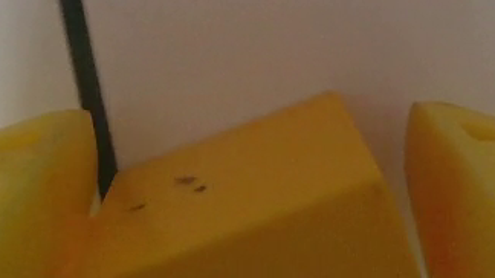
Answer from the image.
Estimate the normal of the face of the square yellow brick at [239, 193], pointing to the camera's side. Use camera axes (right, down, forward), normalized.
x=-0.34, y=-0.87, z=-0.36
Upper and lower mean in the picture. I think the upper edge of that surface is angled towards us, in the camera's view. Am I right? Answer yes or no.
No.
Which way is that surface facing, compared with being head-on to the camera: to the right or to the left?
To the left.
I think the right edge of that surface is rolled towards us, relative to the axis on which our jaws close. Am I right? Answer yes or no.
Yes.
